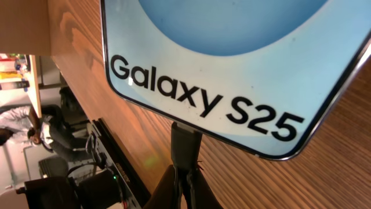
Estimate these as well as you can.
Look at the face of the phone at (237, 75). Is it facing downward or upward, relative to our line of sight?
down
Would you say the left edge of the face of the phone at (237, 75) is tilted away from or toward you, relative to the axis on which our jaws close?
away
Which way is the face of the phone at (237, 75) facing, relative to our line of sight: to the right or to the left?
left
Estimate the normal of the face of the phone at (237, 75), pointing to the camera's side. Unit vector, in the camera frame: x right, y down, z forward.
x=-0.44, y=0.31, z=-0.85
